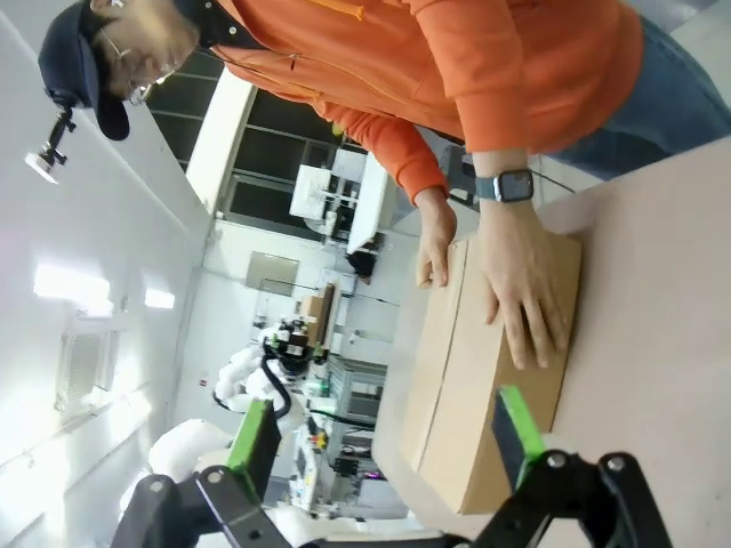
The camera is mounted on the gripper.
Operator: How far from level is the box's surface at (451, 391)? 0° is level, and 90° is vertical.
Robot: 1°
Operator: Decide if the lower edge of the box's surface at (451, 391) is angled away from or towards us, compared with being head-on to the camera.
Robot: Towards
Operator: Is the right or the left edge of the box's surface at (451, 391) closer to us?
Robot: Right
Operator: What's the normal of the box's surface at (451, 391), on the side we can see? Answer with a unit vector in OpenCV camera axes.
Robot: (-0.95, -0.24, -0.20)
